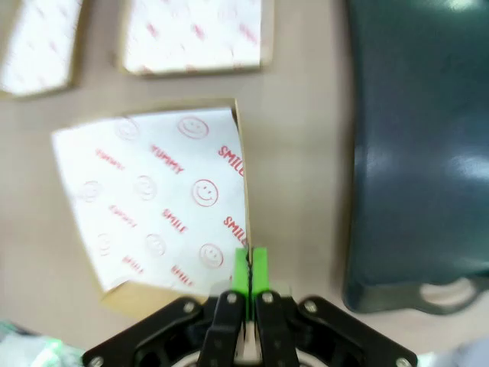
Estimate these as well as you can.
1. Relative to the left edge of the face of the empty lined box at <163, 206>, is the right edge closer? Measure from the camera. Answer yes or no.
yes
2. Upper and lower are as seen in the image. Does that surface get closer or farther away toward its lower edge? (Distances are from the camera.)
farther away
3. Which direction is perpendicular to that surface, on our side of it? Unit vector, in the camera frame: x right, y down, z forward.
[-0.14, 0.21, -0.97]
